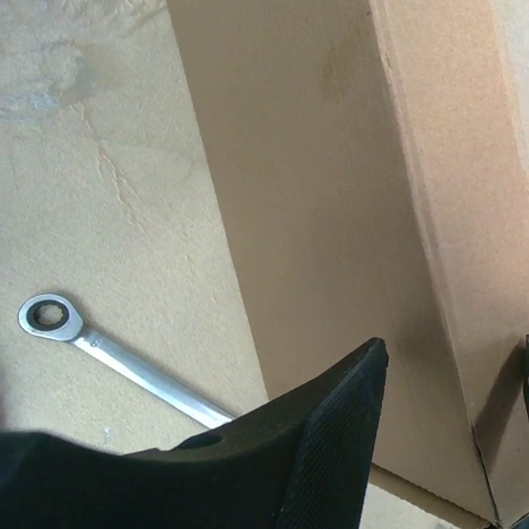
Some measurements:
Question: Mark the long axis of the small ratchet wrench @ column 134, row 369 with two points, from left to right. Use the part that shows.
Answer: column 25, row 302 and column 227, row 426

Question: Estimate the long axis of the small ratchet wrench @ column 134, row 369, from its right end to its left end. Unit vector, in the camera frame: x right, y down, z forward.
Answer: [-0.72, -0.67, -0.19]

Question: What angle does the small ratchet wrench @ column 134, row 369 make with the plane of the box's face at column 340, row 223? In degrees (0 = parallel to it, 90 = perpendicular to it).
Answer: 36 degrees.

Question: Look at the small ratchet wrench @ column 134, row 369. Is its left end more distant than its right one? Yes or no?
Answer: No.

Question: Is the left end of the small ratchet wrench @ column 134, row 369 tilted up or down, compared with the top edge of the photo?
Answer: Up.

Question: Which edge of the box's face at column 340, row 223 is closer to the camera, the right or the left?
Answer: Right.

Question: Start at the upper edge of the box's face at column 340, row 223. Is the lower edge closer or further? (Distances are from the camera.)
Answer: Further.

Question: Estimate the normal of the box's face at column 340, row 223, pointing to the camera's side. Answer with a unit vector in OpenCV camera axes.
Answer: [-0.93, 0.21, -0.31]

